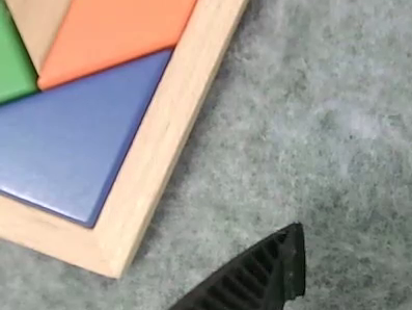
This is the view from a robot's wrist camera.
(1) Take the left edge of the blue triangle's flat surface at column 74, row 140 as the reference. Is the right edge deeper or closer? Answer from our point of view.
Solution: closer
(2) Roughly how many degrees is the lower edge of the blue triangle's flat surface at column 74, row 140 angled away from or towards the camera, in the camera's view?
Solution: 0°
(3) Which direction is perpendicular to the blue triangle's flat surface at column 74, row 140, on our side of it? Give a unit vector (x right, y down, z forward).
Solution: (-0.11, 0.02, -0.99)
